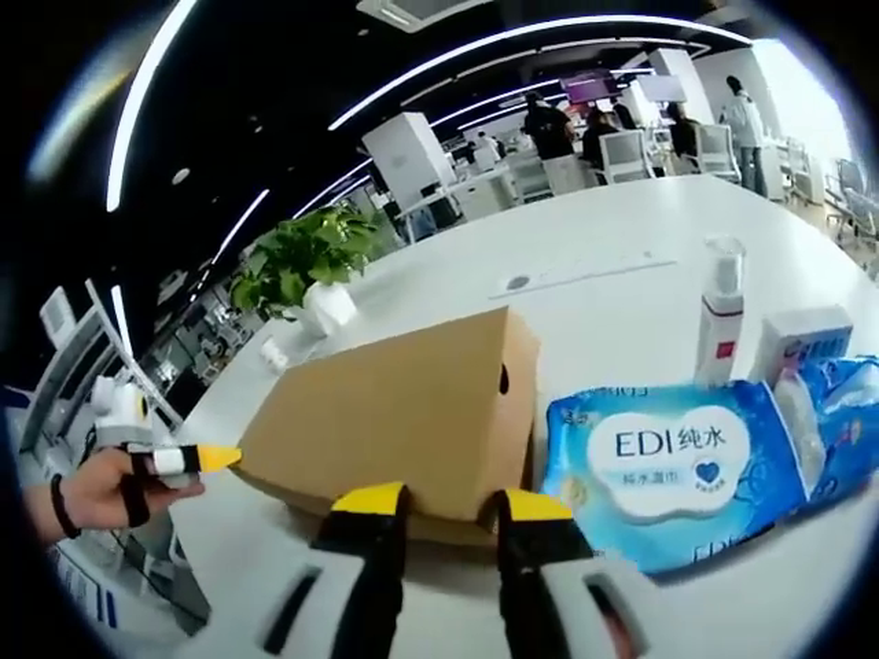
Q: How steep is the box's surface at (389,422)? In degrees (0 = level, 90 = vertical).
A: 5°
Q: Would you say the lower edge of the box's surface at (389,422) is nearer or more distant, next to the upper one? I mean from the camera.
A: nearer
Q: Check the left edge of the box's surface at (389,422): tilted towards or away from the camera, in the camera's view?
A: away from the camera
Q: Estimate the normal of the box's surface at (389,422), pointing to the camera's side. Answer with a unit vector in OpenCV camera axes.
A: x=-0.46, y=-0.72, z=-0.52
